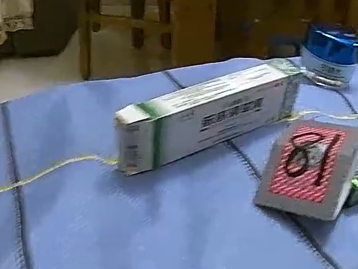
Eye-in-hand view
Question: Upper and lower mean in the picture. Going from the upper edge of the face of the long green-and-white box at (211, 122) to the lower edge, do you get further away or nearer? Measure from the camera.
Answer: Further away.

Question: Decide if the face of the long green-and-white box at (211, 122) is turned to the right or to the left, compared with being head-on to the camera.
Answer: Right.

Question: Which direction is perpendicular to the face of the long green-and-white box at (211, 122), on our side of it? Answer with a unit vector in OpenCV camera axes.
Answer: x=0.55, y=0.53, z=-0.64

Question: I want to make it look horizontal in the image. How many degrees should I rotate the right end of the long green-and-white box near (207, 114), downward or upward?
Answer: Turn it down by 21°.

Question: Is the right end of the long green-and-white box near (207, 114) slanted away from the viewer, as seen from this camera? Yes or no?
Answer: Yes.

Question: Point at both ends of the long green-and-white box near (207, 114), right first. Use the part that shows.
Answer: (302, 79) and (112, 153)

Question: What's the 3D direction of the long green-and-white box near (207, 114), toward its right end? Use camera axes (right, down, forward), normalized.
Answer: x=0.83, y=-0.35, z=0.44

